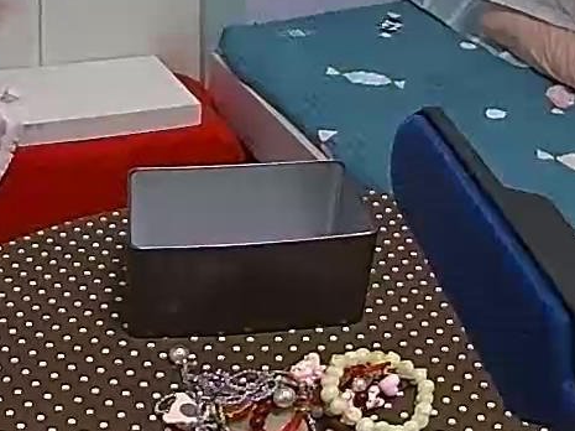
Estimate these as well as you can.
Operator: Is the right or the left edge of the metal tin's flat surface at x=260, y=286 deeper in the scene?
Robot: right
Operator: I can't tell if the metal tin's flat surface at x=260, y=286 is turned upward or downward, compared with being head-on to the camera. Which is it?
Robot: down
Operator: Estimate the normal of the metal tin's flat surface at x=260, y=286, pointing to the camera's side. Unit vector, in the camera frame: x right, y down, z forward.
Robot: (0.19, 0.53, -0.83)
